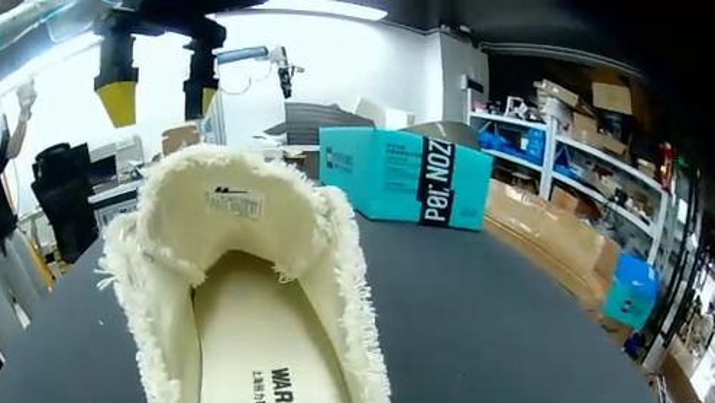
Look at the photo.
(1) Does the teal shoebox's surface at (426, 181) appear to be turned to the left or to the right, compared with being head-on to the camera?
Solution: to the right
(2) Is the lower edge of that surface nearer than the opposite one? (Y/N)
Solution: N
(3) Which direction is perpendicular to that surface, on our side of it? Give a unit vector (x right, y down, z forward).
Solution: (0.32, 0.23, -0.92)
